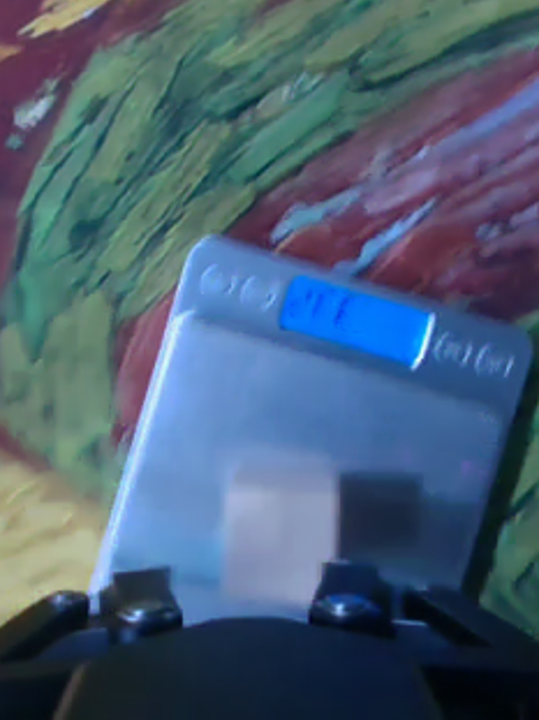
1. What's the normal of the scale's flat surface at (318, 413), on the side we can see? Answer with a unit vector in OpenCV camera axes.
x=-0.03, y=0.06, z=-1.00
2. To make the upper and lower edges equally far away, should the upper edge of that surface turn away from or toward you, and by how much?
turn it away from me by 7 degrees
